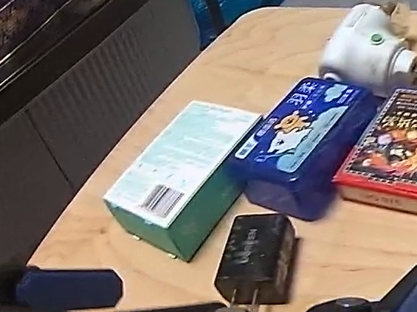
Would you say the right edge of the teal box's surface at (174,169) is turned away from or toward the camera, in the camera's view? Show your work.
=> Normal (right, down, forward): x=-0.39, y=-0.72, z=-0.57
Result: Toward
